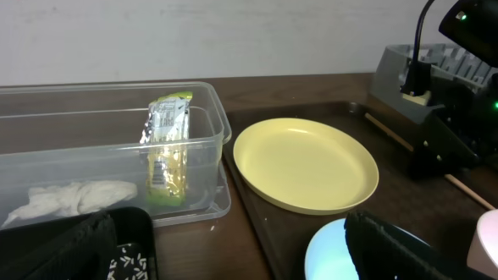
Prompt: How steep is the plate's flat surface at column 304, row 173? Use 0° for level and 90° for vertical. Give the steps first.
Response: Normal (right, down, forward): [0.09, -0.80, -0.59]
Up: [0.09, -0.82, -0.57]
Result: 1°

